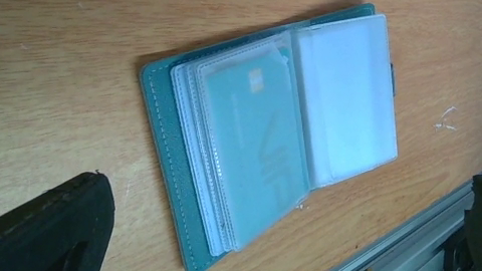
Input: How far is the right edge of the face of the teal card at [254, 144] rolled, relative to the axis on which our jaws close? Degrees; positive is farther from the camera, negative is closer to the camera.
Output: 47
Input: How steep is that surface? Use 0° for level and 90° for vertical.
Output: 4°
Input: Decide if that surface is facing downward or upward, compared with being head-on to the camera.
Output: down
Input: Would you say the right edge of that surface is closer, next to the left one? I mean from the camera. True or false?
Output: false
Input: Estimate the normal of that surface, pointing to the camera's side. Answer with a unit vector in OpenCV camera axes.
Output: [0.64, 0.20, -0.74]
